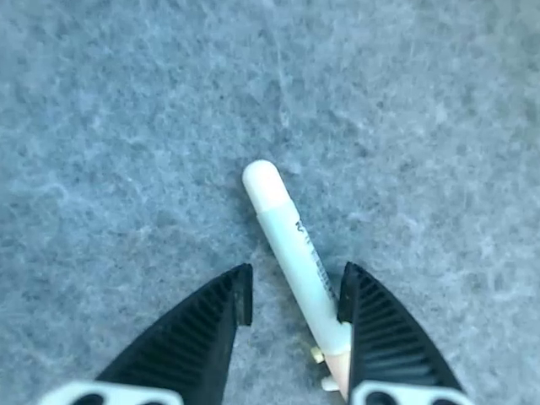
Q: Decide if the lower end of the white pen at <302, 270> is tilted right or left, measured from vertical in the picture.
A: Right
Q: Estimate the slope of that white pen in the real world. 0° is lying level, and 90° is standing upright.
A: 4°
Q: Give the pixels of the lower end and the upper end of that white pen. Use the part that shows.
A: <356, 395> and <255, 161>
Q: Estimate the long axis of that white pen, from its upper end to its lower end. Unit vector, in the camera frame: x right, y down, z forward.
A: [0.40, 0.92, 0.05]
